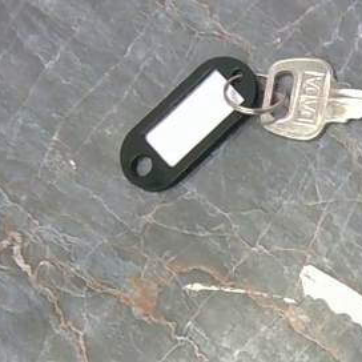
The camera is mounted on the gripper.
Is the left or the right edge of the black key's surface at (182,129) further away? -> Left
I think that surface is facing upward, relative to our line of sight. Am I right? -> Yes
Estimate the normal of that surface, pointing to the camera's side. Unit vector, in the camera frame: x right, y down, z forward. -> x=-0.48, y=-0.31, z=-0.82
